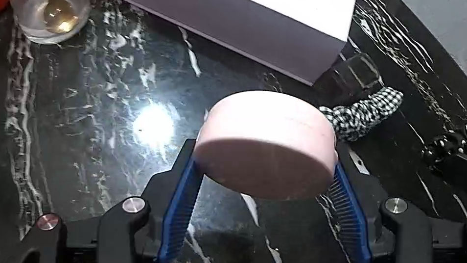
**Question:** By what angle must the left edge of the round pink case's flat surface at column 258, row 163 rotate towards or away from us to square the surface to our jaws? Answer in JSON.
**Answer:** {"turn": "towards", "degrees": 11}

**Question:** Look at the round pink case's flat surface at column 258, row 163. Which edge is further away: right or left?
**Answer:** left

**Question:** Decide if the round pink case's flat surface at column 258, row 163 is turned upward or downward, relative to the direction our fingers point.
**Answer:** down

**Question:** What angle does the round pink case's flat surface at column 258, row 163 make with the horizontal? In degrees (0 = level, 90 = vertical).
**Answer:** 88 degrees

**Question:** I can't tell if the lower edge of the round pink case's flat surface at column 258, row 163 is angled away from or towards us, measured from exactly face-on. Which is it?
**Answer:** away

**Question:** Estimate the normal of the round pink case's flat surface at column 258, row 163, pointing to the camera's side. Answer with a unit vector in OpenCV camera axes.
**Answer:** x=-0.25, y=0.81, z=-0.53

